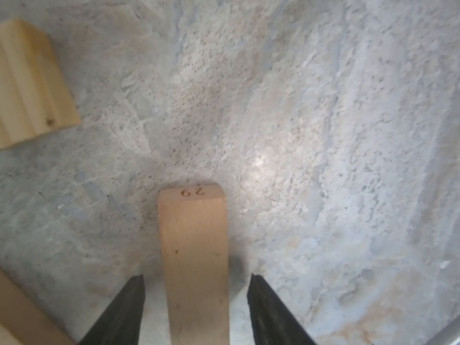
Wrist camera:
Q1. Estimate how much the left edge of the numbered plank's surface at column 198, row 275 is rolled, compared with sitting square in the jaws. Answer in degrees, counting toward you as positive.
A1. 7

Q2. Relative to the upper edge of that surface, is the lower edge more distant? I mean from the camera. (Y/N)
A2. Y

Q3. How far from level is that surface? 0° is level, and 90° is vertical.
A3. 3 degrees

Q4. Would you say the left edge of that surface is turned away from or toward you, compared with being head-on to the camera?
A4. Toward

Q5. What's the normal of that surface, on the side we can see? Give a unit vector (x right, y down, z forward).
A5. [0.27, 0.25, -0.93]

